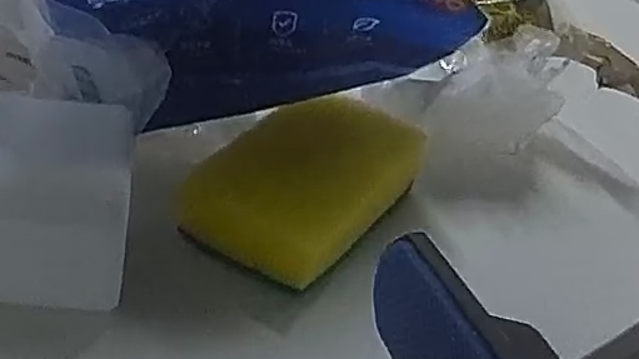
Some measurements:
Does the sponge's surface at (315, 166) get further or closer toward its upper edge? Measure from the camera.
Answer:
further
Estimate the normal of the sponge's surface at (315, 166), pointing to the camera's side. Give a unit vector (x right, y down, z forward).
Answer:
[0.19, -0.76, -0.62]
